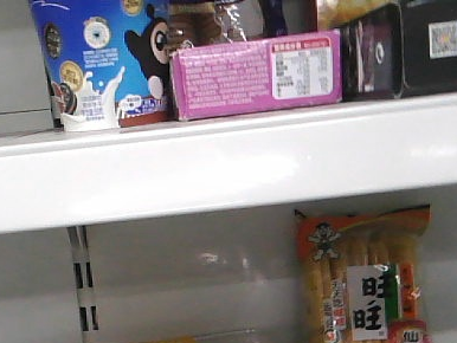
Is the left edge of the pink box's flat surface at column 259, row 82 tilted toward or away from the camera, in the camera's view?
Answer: Toward
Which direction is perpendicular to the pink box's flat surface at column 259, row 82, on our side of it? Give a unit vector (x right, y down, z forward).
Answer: x=0.15, y=0.08, z=-0.99
